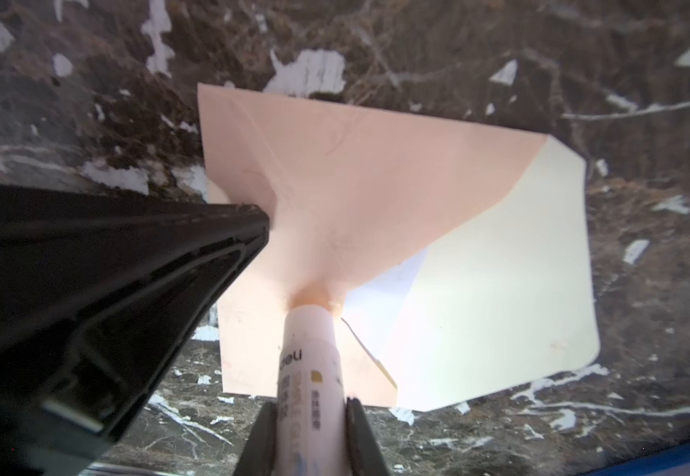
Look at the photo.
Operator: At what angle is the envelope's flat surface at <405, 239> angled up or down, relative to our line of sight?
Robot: 34° down
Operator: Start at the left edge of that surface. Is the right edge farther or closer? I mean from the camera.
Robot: farther
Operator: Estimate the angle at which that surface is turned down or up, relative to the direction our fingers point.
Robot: 5° down
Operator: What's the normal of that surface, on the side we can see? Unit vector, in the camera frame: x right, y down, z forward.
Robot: x=0.08, y=0.53, z=-0.84
